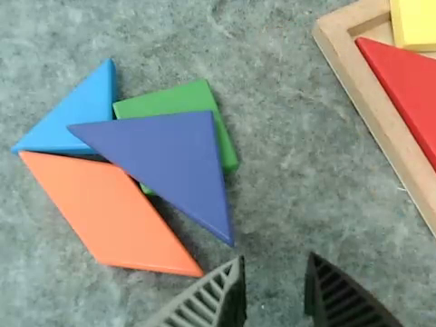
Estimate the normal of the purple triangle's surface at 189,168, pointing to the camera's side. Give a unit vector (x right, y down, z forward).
(-0.04, -0.33, -0.94)
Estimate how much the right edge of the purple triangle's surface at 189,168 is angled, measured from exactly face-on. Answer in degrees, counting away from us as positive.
-6
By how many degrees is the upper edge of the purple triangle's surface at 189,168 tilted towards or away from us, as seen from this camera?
away by 19 degrees
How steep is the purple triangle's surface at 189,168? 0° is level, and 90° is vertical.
3 degrees
